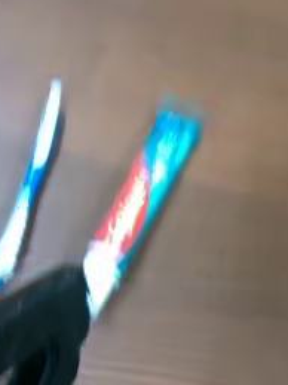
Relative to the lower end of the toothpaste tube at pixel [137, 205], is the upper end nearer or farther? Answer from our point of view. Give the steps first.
Ends: upper [189, 109]; lower [79, 314]
Axis, lower to upper (right, down, forward): (0.39, -0.78, 0.50)
Result: farther
